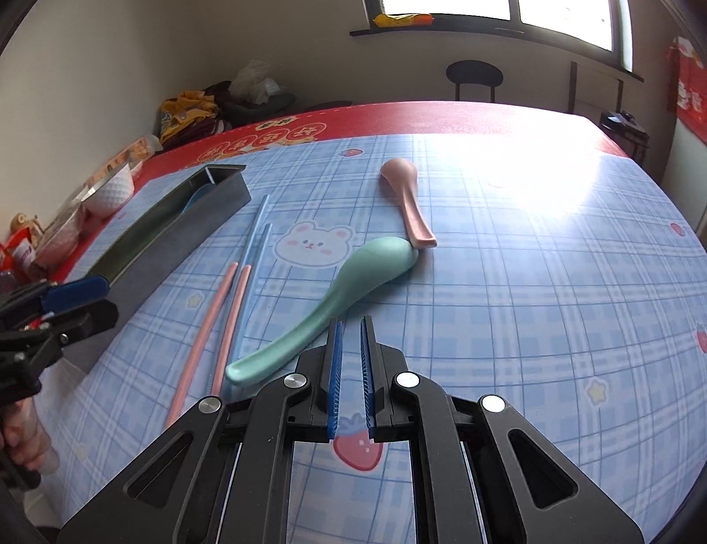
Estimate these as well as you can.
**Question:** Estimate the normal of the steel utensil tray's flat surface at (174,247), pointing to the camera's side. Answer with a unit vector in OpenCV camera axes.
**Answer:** x=0.86, y=0.37, z=-0.36

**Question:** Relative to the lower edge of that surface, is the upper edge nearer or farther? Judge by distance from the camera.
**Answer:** nearer

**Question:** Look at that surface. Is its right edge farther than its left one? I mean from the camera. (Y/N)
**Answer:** Y

